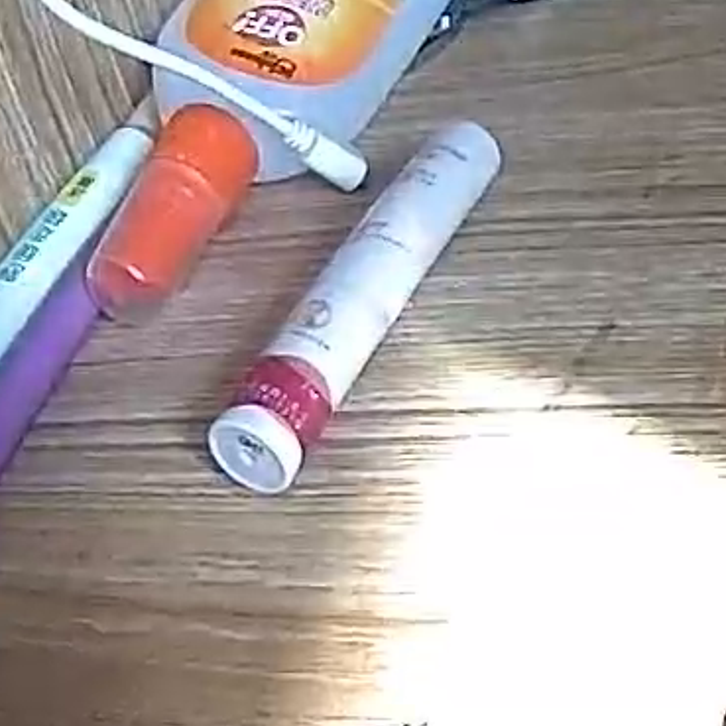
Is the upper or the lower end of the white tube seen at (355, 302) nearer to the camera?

Lower

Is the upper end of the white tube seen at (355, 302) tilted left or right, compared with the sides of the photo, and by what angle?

Right by 35 degrees

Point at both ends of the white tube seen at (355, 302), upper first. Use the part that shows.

(483, 129) and (238, 484)

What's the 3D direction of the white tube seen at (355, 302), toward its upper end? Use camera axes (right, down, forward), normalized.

x=0.44, y=-0.66, z=0.61

